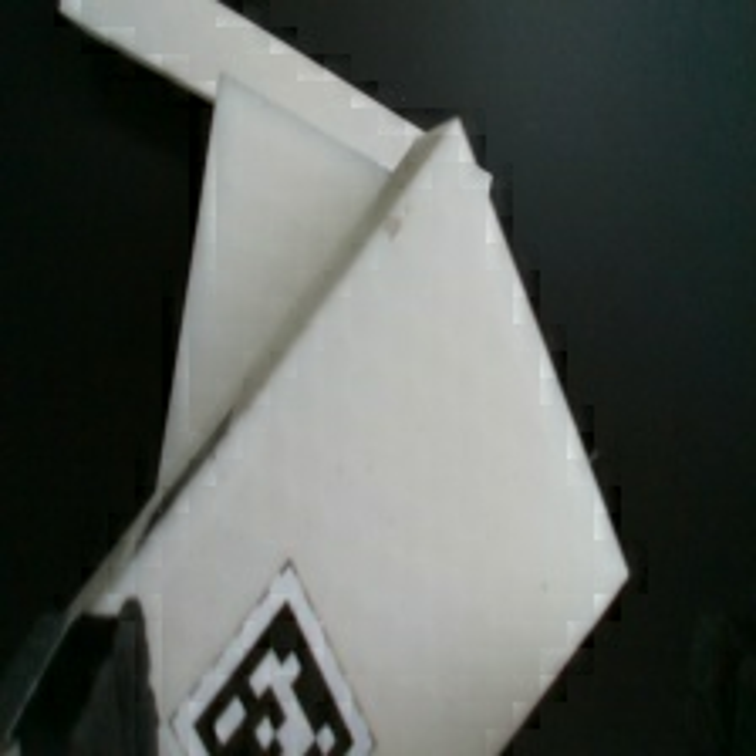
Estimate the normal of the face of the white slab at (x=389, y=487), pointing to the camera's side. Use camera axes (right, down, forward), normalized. [0.11, 0.16, -0.98]
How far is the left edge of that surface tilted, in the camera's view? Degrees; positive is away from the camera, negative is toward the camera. -8
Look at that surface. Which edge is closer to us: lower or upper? upper
